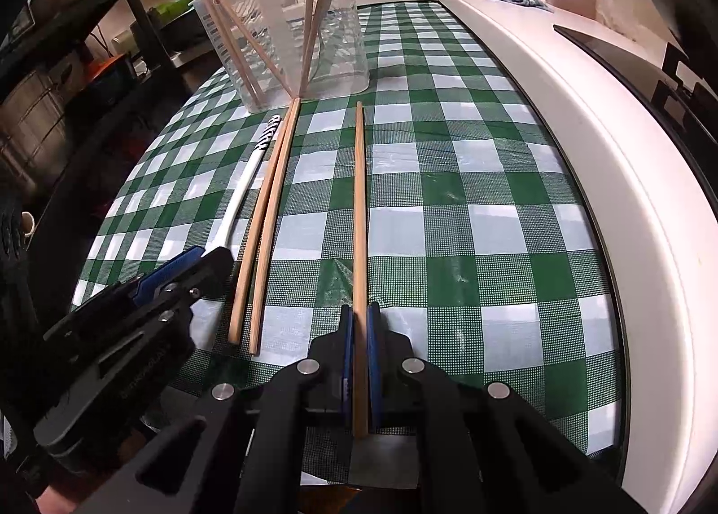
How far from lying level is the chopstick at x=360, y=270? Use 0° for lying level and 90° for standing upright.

1°

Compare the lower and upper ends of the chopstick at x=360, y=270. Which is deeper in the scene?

upper

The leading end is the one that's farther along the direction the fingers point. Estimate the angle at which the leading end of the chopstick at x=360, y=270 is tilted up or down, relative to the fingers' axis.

up by 43°

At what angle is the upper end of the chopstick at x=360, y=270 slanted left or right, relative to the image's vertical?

0°

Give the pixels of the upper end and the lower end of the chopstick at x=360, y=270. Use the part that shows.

x=359, y=102 and x=360, y=437

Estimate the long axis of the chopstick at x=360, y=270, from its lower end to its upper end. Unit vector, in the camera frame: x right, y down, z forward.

x=0.00, y=-0.87, z=0.50

